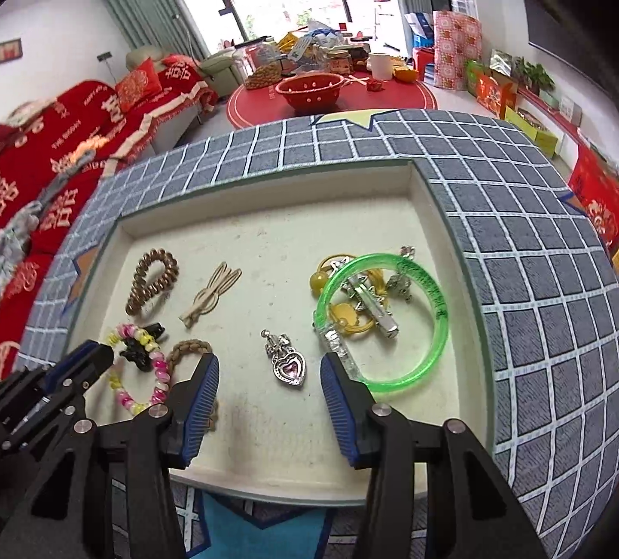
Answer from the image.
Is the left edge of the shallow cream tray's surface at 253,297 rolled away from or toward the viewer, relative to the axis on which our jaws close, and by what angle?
16 degrees away from the viewer
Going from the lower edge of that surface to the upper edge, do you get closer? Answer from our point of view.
Nope
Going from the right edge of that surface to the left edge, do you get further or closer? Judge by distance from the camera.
Further
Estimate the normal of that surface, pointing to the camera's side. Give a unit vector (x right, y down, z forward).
x=-0.15, y=-0.52, z=-0.84
